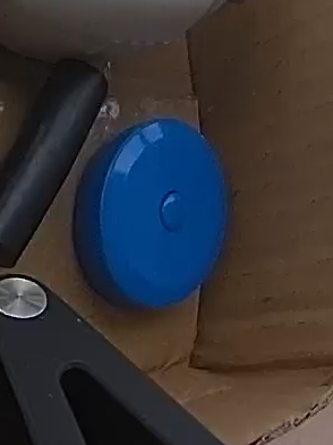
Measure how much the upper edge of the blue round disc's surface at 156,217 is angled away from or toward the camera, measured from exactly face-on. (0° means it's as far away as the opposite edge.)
away by 5 degrees

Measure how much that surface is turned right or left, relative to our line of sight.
right by 42 degrees

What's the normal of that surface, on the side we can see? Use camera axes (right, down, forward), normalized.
[0.68, -0.06, -0.73]

